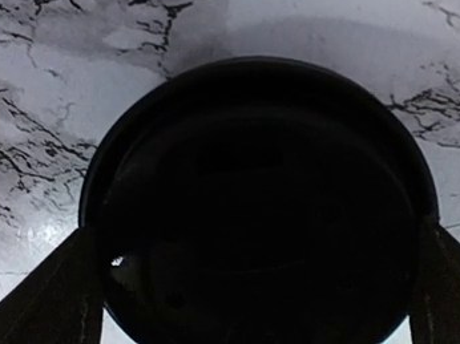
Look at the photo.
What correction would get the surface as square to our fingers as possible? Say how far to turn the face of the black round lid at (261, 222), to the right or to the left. turn it to the right by 3°
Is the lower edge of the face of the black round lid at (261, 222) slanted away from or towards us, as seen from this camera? away from us
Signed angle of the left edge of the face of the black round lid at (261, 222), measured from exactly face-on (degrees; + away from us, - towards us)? 1
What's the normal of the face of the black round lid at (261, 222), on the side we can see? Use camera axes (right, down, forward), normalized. x=-0.09, y=0.26, z=-0.96
